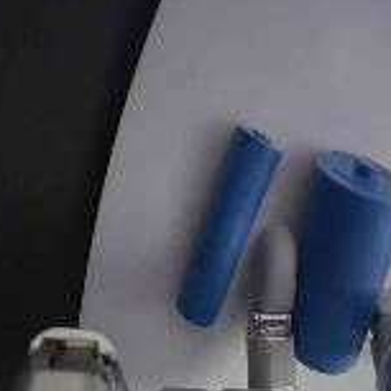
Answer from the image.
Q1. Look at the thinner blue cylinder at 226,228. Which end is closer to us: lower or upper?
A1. upper

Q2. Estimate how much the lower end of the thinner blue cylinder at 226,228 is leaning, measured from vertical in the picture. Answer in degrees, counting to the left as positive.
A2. 21

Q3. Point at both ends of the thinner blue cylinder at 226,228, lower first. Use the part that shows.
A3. 192,322 and 264,134

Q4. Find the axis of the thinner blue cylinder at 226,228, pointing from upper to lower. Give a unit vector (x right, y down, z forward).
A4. [-0.37, 0.88, 0.29]

